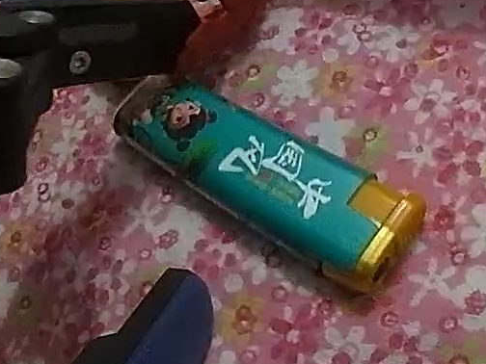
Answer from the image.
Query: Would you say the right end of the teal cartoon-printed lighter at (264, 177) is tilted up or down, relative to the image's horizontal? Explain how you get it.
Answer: Ends: right (402, 261); left (131, 87)
Result: Down.
